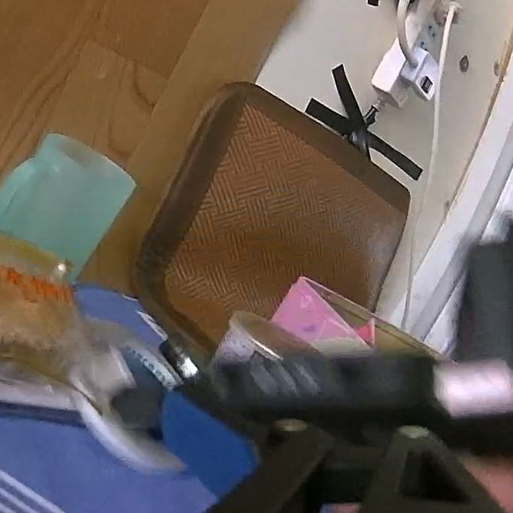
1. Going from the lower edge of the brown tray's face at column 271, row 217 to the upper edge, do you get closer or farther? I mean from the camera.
Closer
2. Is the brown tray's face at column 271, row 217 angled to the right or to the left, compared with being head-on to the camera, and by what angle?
Right by 38°
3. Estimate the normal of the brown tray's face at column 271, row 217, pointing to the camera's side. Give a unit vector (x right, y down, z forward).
[0.57, 0.30, -0.77]
